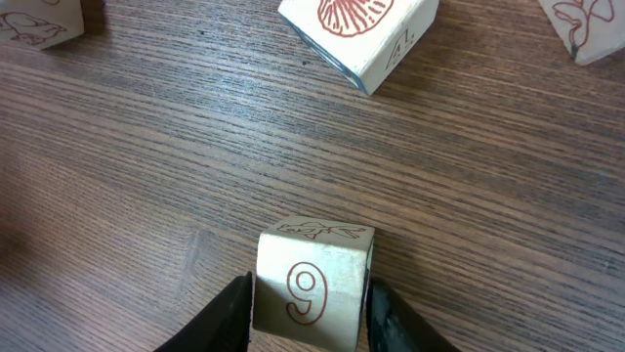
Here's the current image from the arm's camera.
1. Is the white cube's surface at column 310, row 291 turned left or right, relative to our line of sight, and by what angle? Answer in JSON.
{"direction": "left", "degrees": 14}
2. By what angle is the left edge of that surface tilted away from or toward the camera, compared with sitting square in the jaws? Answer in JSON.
{"direction": "away", "degrees": 12}
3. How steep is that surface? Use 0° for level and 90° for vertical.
4°
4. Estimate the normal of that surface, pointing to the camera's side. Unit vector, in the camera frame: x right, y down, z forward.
(-0.21, 0.01, -0.98)
